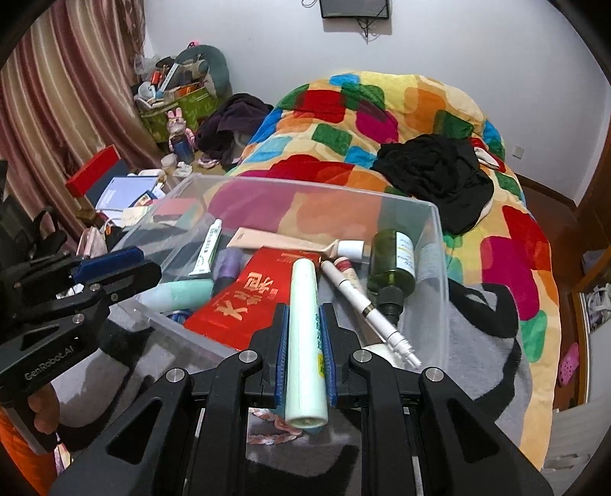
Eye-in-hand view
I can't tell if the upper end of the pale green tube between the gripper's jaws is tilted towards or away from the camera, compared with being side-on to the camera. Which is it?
Away from the camera.
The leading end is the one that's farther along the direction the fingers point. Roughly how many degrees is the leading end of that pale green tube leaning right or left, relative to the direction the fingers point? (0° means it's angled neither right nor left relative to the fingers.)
0 deg.
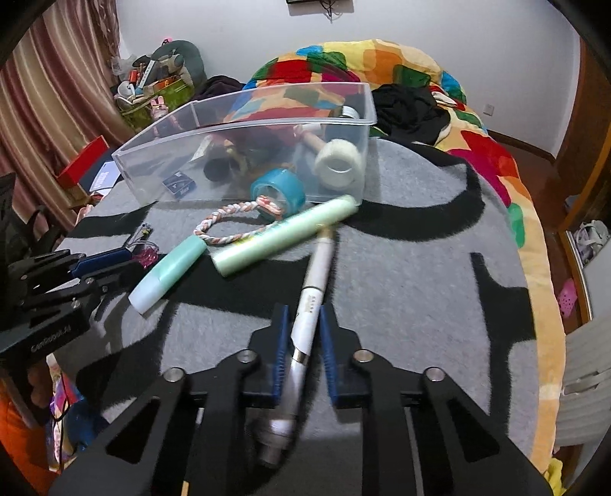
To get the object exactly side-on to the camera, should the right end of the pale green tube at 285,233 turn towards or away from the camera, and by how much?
Turn it towards the camera by 14 deg.
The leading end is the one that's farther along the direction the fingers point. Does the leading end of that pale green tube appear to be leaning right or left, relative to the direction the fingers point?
Right.
